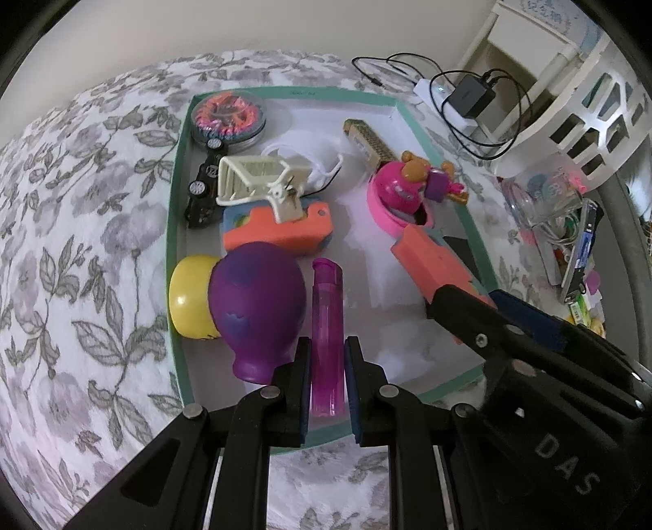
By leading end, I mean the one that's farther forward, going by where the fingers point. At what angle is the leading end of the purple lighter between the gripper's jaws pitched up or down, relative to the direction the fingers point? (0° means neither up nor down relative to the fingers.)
56 deg up

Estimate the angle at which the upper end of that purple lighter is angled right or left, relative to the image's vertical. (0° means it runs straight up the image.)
0 deg

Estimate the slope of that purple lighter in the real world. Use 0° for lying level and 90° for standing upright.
0 deg

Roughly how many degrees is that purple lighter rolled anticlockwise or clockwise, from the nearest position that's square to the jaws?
1 deg clockwise

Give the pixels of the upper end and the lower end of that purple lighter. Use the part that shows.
(328, 258) and (327, 416)

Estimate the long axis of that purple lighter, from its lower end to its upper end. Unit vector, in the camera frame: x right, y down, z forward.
x=0.01, y=-0.93, z=0.38

